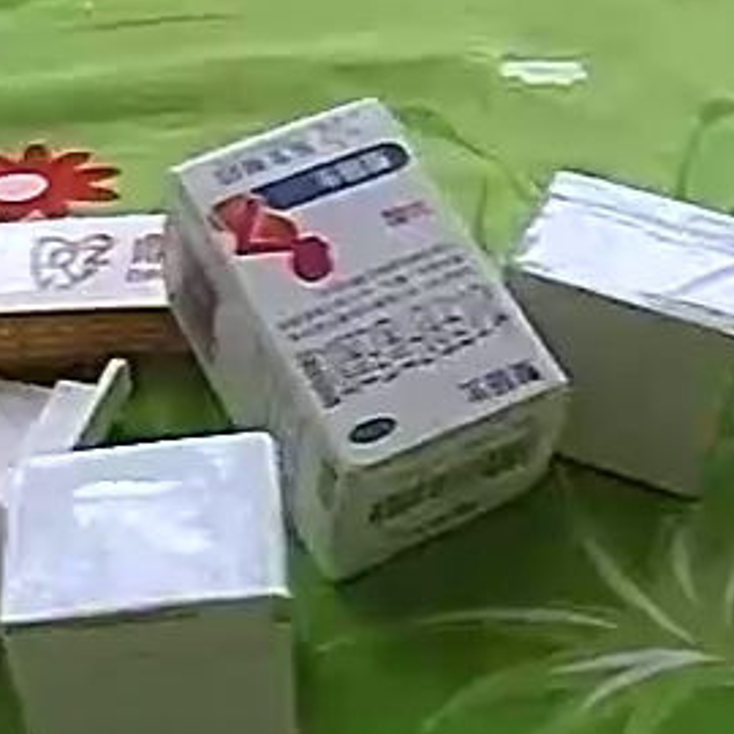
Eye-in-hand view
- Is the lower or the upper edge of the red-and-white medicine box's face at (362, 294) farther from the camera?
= The upper edge
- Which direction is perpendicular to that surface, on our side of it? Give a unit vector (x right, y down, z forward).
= (0.11, -0.53, -0.84)
